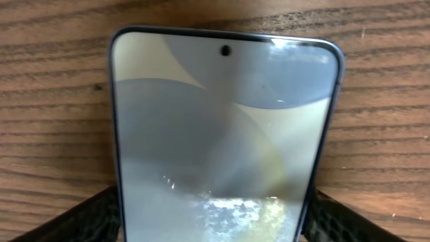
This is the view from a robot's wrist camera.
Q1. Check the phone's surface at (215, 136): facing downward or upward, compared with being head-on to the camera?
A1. downward

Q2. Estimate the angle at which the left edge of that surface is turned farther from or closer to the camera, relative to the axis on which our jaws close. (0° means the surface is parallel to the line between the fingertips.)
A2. 1° farther from the camera

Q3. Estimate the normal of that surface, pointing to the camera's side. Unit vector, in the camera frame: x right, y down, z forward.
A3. [-0.03, 0.32, -0.95]

